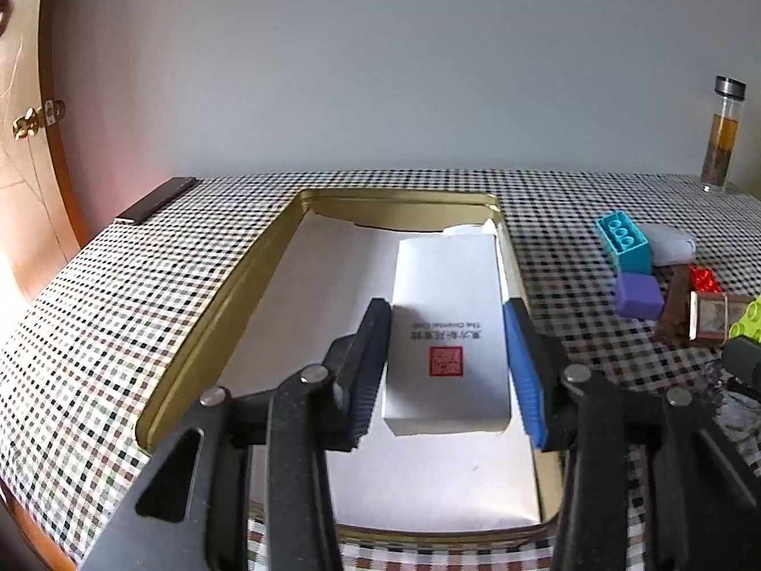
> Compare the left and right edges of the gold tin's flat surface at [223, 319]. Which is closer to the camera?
Left
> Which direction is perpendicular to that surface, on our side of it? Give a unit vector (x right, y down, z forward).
x=0.98, y=0.03, z=-0.19
